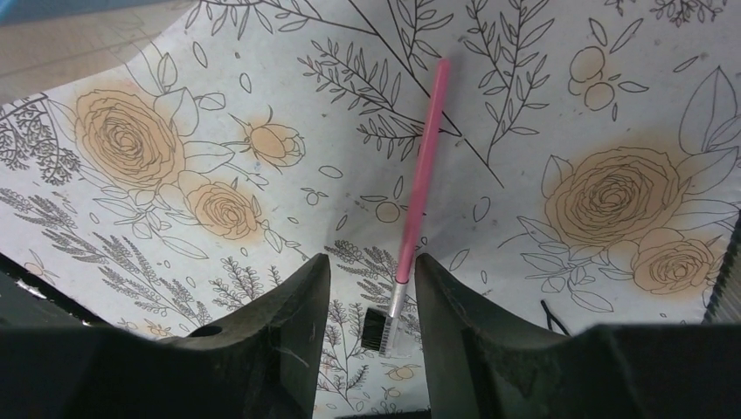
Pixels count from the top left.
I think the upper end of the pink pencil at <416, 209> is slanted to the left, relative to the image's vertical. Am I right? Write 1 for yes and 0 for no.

0

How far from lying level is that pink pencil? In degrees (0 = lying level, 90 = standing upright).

0 deg

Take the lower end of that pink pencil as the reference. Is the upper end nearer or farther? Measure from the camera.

nearer

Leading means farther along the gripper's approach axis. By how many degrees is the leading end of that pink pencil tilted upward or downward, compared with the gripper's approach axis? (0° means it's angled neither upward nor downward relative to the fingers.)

75 deg upward

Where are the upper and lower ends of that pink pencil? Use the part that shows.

<446, 59> and <386, 355>

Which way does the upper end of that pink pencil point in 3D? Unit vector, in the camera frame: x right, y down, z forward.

x=0.10, y=-0.82, z=-0.56

